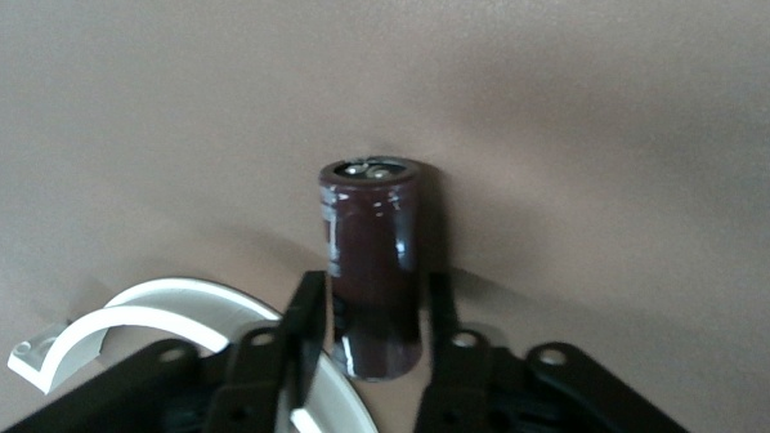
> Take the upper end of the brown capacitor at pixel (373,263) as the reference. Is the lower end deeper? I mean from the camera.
Yes
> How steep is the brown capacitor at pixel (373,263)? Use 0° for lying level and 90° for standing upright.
2 degrees
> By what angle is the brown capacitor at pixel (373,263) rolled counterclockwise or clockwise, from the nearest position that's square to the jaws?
2 degrees counterclockwise
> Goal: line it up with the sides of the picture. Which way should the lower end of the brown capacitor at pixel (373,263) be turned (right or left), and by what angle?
Turn it 4 degrees left
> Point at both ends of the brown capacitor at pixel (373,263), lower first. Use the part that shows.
(381,380) and (365,158)
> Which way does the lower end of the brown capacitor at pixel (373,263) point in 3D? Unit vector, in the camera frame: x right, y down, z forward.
(0.06, 0.94, 0.33)
